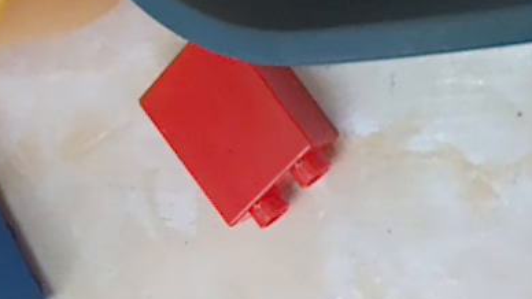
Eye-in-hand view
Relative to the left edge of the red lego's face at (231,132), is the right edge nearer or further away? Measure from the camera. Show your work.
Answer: Normal (right, down, forward): x=-0.48, y=0.16, z=-0.86
Result: nearer
